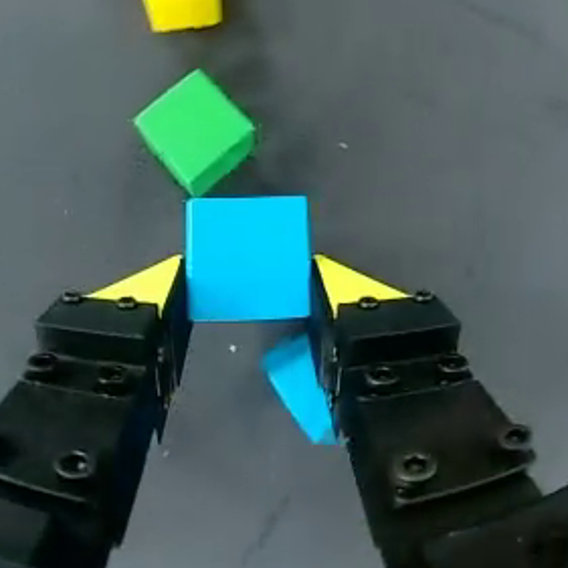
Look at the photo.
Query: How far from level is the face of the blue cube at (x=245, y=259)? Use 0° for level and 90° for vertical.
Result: 4°
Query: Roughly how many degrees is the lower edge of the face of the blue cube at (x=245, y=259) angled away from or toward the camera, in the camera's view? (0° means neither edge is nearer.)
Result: 6° toward
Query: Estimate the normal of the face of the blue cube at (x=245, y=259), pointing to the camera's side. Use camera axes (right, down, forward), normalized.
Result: (0.11, -0.04, -0.99)
